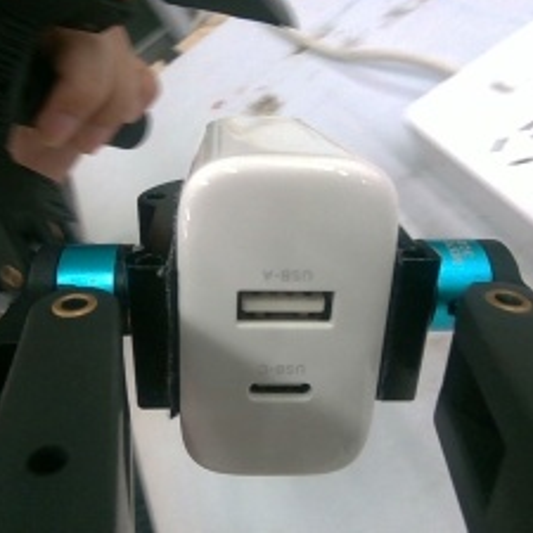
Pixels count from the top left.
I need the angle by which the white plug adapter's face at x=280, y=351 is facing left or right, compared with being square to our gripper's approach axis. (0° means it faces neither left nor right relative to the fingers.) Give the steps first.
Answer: Normal (right, down, forward): (0.07, 0.35, -0.93)
Fingers: (-0.09, -0.34, 0.94)
Result: 1 deg left
